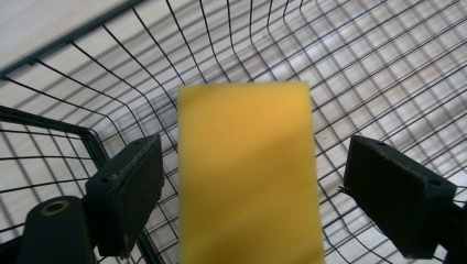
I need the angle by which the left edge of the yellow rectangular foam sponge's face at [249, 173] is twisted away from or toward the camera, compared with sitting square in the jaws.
Away from the camera by 1 deg.
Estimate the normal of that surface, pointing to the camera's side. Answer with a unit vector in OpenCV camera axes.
(-0.01, -0.14, -0.99)
